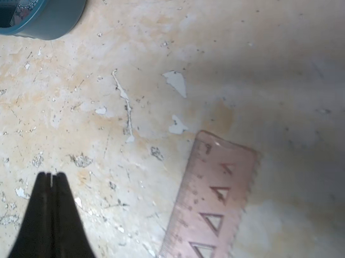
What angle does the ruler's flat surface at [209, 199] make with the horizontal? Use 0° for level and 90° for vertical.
0 degrees.
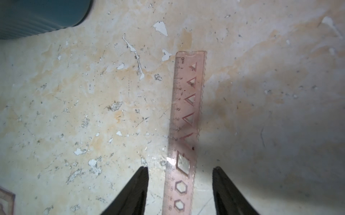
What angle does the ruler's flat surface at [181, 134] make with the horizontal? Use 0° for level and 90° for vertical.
0 degrees.
